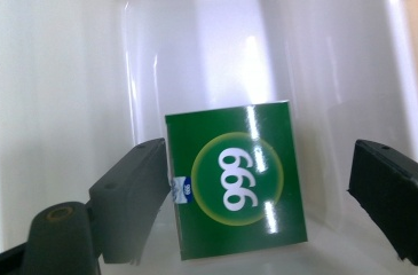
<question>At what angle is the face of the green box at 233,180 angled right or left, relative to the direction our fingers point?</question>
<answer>1° right</answer>
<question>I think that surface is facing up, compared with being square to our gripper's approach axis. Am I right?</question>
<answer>yes</answer>
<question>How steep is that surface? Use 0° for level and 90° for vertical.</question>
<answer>1°</answer>
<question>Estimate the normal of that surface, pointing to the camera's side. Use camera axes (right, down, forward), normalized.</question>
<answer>x=-0.08, y=-0.07, z=-0.99</answer>
